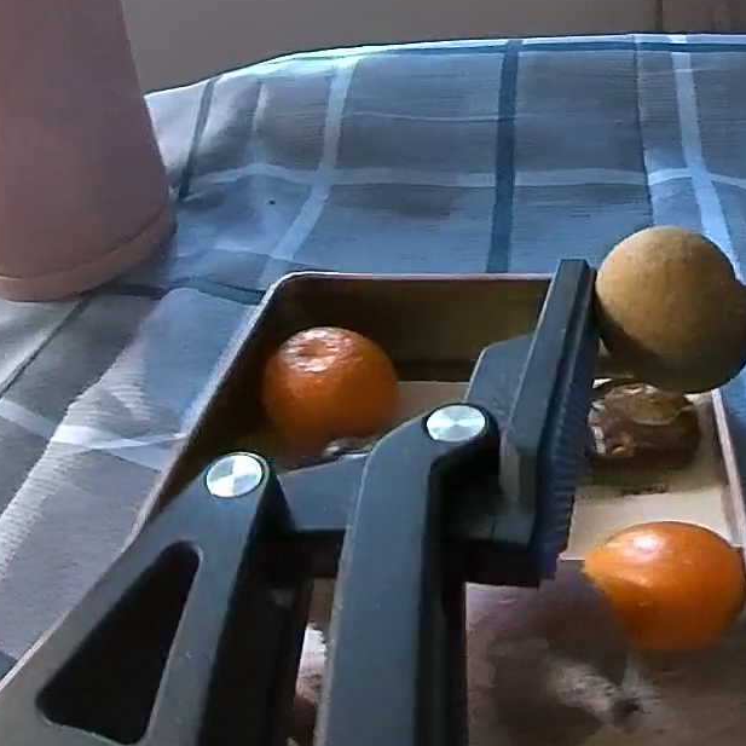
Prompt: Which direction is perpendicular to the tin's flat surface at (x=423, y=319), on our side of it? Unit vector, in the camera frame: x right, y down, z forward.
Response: (-0.24, 0.64, -0.74)

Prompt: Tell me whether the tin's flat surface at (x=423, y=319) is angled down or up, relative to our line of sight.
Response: down

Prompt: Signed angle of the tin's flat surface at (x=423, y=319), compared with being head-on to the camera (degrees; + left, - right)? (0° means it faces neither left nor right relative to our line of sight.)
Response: 13

